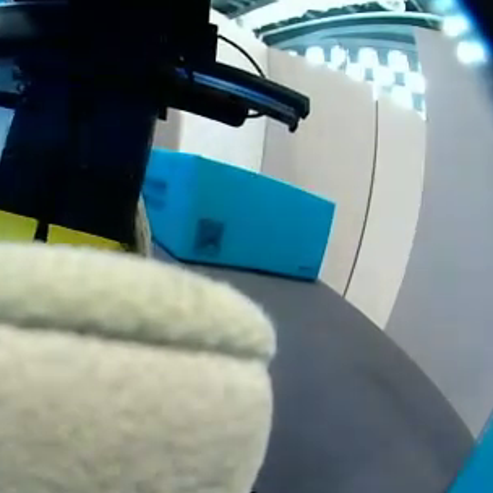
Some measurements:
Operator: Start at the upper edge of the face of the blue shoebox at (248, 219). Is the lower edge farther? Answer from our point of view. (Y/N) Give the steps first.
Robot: Normal (right, down, forward): (0.57, 0.33, -0.75)
Result: Y
